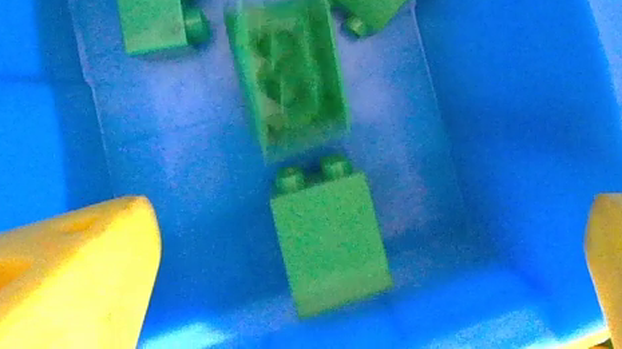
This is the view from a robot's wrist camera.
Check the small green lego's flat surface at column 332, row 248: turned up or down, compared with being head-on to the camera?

down

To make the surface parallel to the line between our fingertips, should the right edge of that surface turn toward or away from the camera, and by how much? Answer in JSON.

{"turn": "toward", "degrees": 10}

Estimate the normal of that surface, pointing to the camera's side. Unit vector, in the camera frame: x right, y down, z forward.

[0.07, 0.14, -0.99]

